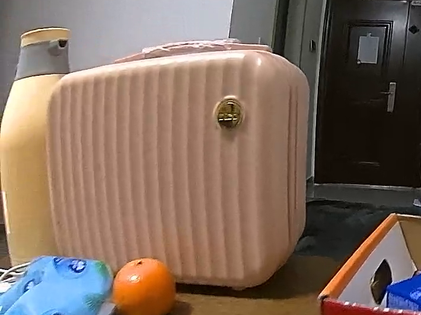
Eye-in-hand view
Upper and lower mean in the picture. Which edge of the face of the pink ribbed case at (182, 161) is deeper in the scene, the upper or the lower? lower
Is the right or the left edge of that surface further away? left
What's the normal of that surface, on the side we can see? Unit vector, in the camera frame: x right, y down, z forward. (-0.41, 0.12, -0.90)
